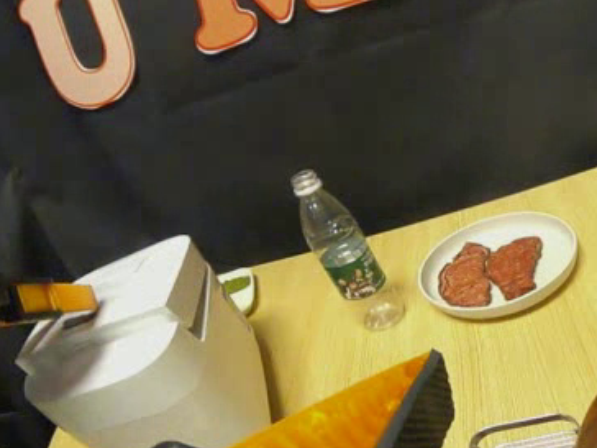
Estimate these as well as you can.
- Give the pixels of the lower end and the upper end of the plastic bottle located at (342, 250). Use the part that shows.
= (392, 324) and (296, 173)
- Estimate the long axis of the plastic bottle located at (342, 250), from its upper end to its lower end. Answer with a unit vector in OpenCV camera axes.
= x=0.46, y=0.85, z=0.27
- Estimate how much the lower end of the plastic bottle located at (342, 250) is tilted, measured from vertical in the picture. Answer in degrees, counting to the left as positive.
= -32
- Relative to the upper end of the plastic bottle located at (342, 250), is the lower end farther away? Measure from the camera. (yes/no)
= yes
